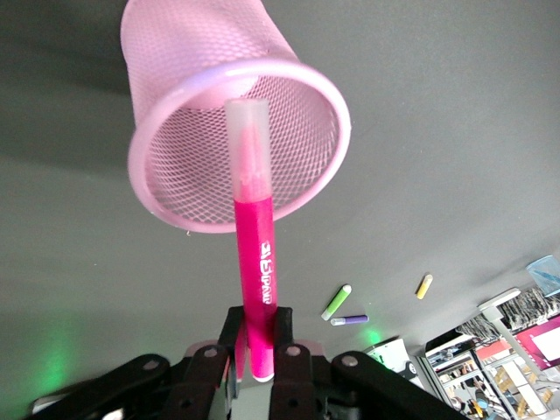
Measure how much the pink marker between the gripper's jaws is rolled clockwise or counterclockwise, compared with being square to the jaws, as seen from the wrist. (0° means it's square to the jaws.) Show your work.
Ends: lower (264, 381); upper (247, 99)
Axis, upper to lower (right, down, forward): (0.03, 0.93, 0.36)
Fingers: (0.01, -0.08, 1.00)
Result: 0°.
